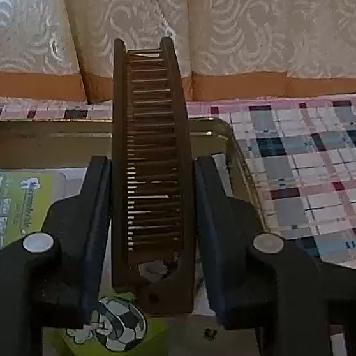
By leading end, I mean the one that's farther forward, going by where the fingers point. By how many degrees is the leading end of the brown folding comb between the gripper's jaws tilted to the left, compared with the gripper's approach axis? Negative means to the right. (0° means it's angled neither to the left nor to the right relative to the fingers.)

2

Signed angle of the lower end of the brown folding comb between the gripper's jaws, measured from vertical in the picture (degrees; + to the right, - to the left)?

2

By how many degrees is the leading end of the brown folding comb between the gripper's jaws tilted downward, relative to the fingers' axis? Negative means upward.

-34

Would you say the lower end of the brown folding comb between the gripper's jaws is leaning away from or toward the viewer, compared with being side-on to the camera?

Toward the viewer.

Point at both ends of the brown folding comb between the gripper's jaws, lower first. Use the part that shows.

(155, 315) and (146, 38)

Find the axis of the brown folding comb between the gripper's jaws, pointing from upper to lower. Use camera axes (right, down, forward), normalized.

[0.07, 0.91, -0.42]

